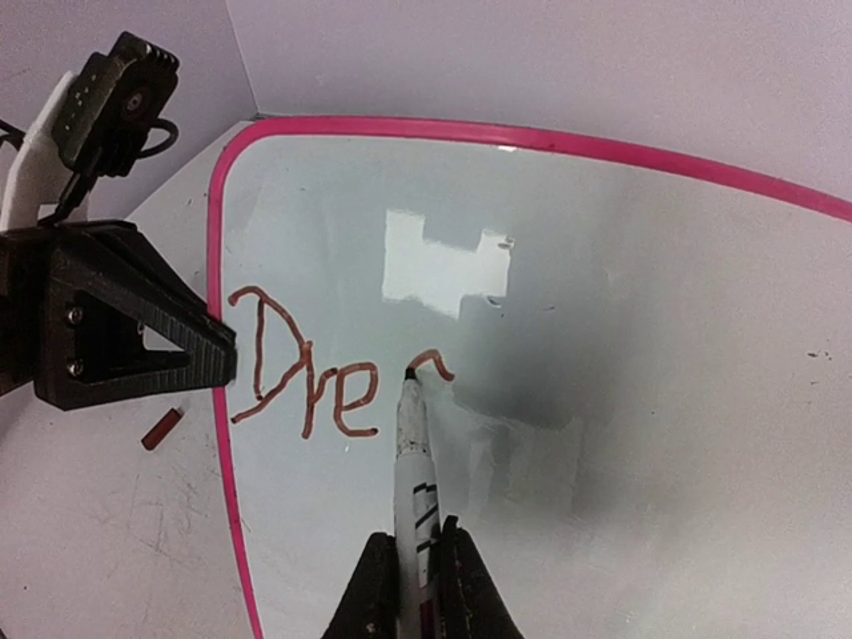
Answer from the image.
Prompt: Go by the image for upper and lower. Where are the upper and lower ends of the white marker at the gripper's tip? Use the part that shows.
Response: [409, 368] and [422, 638]

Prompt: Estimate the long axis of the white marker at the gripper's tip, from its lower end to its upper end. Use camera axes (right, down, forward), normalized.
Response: x=-0.05, y=-0.45, z=0.89

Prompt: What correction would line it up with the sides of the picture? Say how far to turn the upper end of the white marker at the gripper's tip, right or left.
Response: Turn it right by 3°.

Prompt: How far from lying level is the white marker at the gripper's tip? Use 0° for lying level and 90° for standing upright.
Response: 26°.

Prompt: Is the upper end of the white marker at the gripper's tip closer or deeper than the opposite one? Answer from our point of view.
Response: Deeper.

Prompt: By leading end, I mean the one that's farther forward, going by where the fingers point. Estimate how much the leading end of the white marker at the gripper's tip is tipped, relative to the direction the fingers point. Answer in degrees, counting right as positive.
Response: -2

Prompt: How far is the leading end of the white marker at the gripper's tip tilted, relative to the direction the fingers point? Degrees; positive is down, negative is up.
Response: -1

